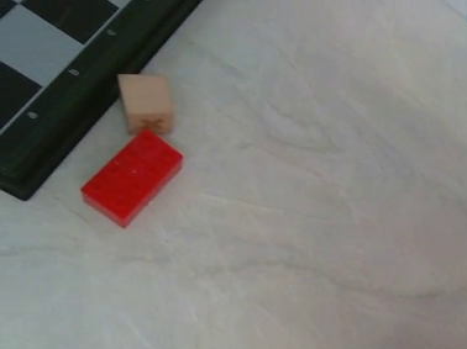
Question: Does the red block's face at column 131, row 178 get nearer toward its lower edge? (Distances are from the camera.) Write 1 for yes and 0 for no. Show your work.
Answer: Normal (right, down, forward): x=0.20, y=-0.37, z=-0.91
Result: 1

